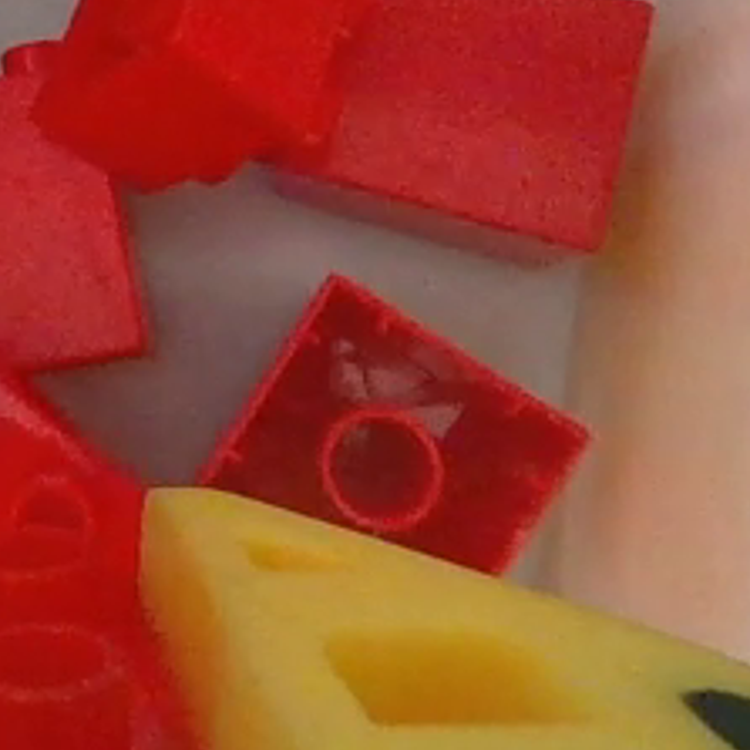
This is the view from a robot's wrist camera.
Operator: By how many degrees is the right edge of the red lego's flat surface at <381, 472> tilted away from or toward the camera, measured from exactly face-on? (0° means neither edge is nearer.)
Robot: Toward by 1 degree.
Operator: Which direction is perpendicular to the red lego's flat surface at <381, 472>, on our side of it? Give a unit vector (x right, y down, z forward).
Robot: x=-0.03, y=-0.05, z=-1.00
